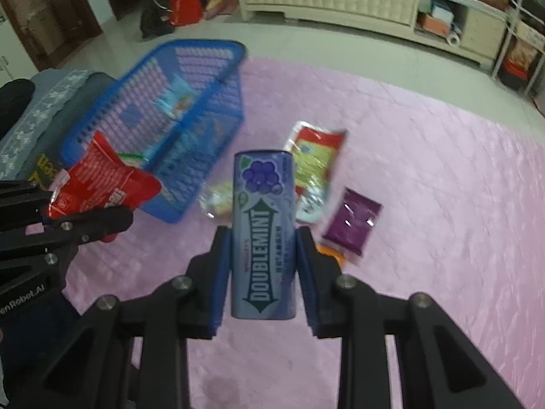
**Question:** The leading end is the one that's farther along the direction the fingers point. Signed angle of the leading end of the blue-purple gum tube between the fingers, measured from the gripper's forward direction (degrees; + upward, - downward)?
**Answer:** 57

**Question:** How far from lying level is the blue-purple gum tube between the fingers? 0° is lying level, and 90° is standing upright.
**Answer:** 17 degrees

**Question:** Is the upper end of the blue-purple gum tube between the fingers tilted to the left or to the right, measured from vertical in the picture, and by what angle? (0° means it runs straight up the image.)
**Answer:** left by 1 degree

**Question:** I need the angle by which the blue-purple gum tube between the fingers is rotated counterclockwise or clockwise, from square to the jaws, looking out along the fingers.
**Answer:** CCW by 1 degree

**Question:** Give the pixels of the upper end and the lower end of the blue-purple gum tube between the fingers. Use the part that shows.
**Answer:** column 262, row 150 and column 264, row 319

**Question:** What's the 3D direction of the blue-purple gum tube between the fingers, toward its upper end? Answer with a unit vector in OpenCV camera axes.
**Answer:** x=-0.02, y=-0.99, z=0.16

